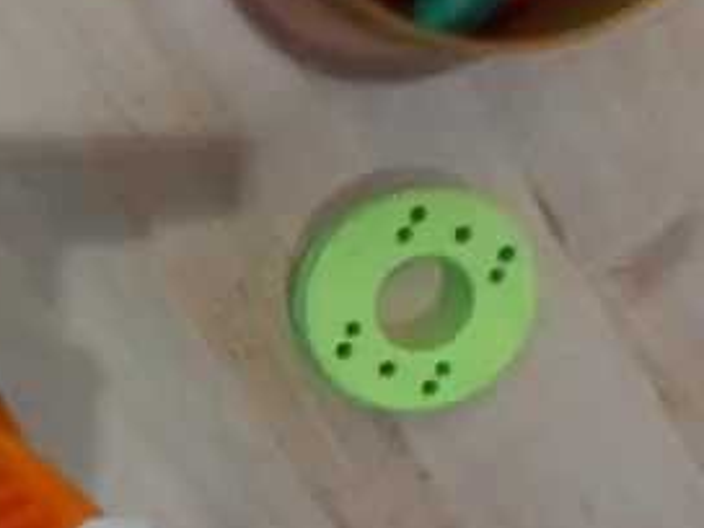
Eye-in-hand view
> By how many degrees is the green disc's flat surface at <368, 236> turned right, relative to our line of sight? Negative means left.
24
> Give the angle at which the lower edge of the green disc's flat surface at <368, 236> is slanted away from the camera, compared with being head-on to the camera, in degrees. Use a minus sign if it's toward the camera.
5
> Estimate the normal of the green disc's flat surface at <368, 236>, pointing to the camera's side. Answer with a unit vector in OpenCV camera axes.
[0.39, 0.10, -0.92]
